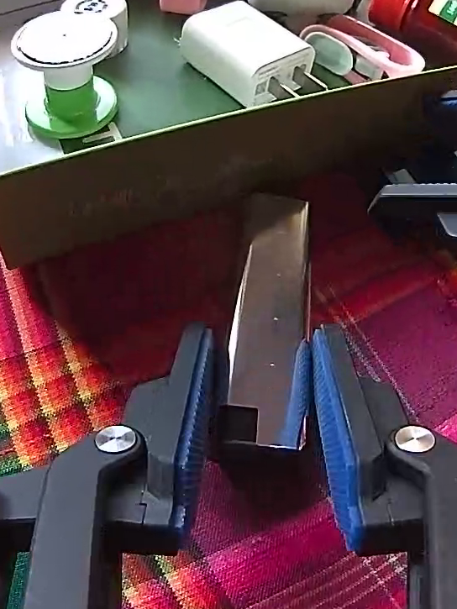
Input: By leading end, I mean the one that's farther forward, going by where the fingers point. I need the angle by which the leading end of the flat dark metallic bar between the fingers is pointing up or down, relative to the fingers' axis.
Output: 36 deg up.
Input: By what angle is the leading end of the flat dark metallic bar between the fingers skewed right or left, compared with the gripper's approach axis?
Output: 6 deg right.
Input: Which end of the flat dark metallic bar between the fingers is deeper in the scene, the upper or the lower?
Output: Upper.
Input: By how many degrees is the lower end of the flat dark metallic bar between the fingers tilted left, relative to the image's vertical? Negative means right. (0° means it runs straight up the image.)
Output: 5
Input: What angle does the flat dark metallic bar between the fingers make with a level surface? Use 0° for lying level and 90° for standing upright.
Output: 0 deg.
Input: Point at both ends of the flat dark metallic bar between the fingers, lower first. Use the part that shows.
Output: 259,459 and 281,195
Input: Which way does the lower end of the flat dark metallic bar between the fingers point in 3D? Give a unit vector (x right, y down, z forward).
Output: (-0.12, 0.88, -0.47)
